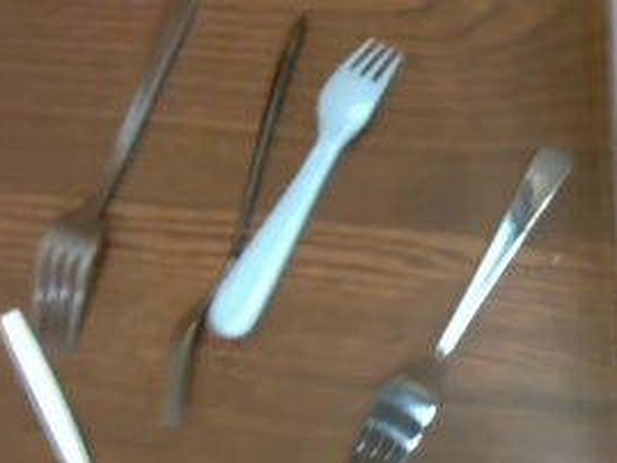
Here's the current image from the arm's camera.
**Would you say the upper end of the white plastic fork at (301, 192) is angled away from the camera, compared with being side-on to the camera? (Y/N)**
Y

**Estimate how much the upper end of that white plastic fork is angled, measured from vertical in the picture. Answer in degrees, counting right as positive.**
28

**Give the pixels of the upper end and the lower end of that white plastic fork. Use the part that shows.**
(384, 41) and (223, 337)

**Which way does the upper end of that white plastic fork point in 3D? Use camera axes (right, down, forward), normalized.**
(0.48, -0.86, 0.17)

